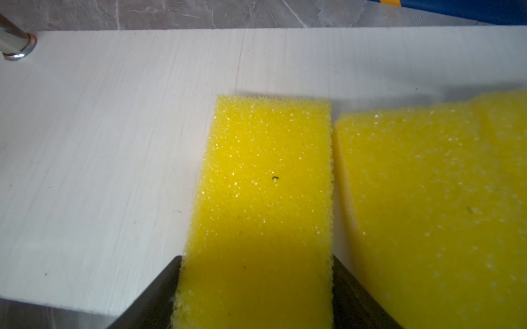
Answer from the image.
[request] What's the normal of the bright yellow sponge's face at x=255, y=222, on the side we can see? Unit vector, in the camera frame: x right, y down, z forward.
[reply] [0.00, -0.34, -0.94]
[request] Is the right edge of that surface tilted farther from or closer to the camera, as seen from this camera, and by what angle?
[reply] closer by 3 degrees
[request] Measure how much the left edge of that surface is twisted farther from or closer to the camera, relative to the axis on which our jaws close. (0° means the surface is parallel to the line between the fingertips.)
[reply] farther by 2 degrees
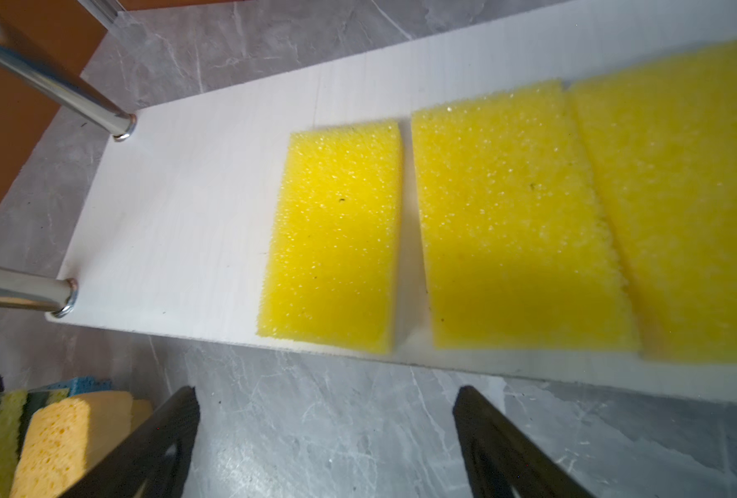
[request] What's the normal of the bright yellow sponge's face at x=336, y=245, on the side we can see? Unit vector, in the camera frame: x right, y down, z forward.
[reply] [-0.19, -0.28, -0.94]
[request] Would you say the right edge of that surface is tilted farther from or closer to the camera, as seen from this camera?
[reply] closer
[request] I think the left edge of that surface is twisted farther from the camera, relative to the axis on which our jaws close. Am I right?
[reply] yes
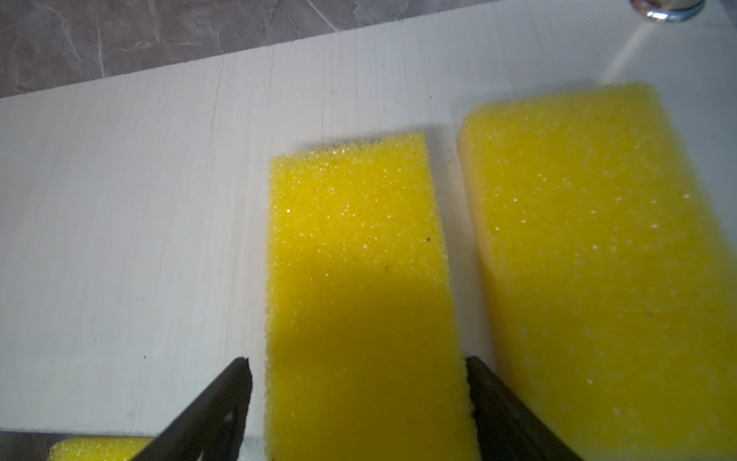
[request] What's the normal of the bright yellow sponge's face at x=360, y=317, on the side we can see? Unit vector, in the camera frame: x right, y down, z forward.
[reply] [-0.13, -0.27, -0.95]
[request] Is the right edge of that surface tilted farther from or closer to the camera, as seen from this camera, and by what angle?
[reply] closer by 9 degrees
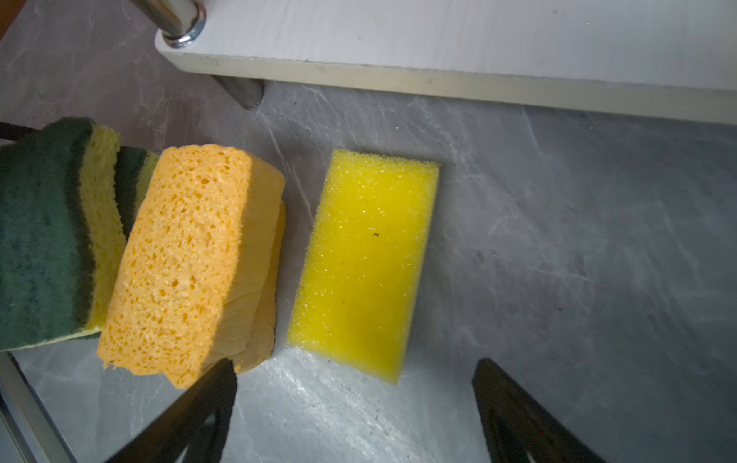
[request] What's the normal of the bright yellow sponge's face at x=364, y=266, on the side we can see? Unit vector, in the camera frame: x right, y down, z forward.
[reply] [-0.20, -0.14, -0.97]
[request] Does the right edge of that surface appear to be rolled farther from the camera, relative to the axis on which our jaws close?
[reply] no
